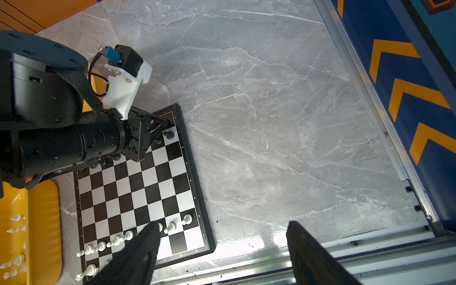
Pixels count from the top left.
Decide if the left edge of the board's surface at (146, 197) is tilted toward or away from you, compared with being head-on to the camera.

away

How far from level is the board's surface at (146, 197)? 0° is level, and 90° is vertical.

0 degrees

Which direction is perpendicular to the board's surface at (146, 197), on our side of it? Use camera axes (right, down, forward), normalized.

x=-0.15, y=-0.16, z=-0.98

